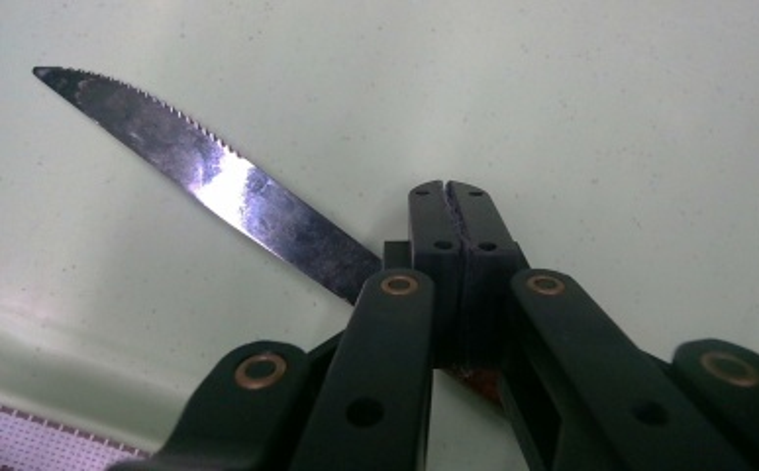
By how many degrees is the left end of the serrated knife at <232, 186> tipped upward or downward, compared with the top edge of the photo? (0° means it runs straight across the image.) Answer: 36 degrees up.
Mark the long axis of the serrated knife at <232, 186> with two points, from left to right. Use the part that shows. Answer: <47, 53> and <368, 283>
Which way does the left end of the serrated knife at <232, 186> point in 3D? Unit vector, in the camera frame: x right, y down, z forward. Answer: [-0.81, -0.59, 0.03]
